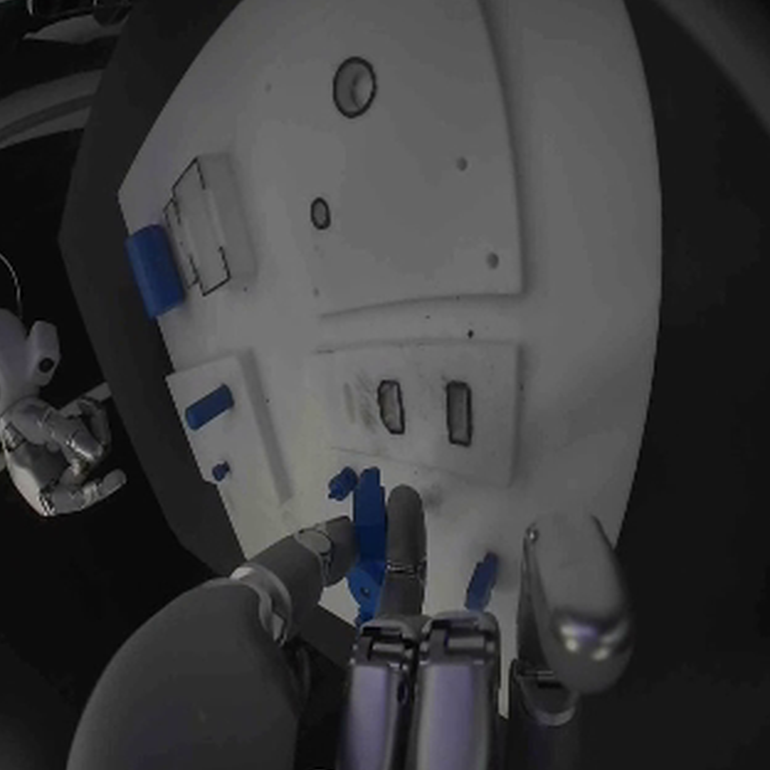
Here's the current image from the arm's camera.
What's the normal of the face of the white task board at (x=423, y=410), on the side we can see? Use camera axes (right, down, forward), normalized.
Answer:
x=-0.55, y=0.31, z=-0.78
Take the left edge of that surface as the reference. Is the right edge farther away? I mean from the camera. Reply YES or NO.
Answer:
NO
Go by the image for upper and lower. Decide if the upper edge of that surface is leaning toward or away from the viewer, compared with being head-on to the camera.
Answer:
toward
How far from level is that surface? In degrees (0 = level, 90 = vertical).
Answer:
0°
